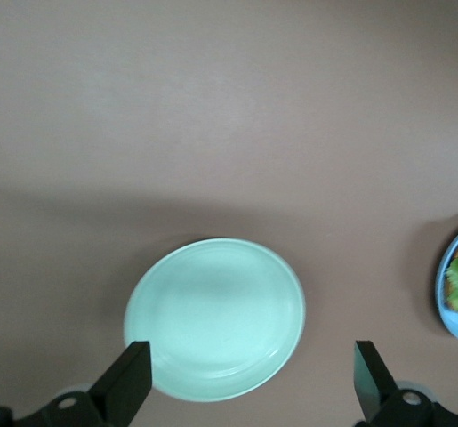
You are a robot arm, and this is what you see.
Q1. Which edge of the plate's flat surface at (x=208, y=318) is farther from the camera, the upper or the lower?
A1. lower

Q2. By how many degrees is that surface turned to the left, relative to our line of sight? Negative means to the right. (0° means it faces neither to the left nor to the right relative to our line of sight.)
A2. -6

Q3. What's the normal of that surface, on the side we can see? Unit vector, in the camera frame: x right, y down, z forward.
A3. (0.14, 0.17, -0.98)

